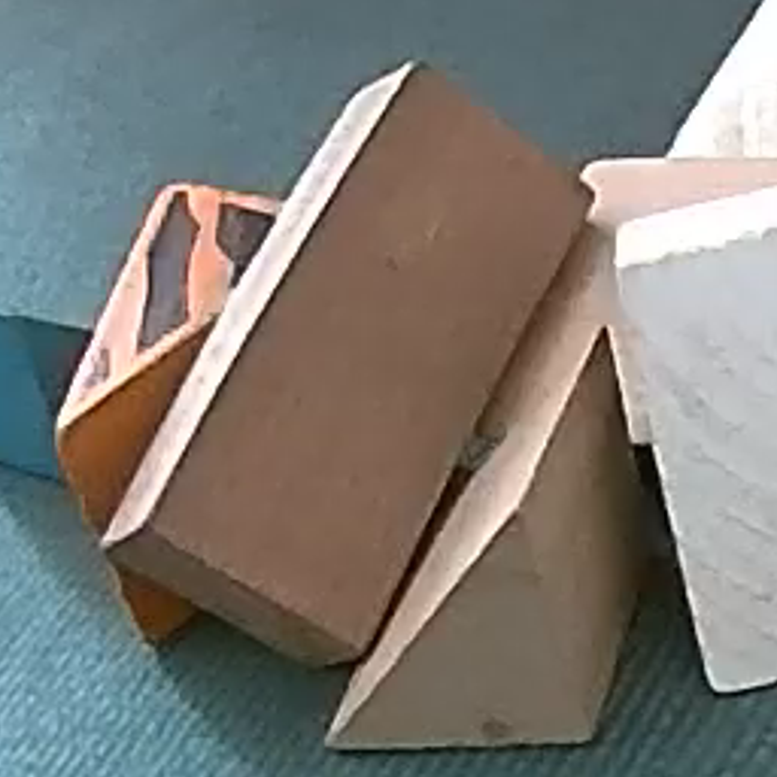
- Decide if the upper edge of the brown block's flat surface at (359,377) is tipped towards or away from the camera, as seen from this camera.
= Away from the camera
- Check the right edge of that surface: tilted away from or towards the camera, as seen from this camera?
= Away from the camera
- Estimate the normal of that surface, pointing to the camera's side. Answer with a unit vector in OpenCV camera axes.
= (0.41, -0.24, -0.88)
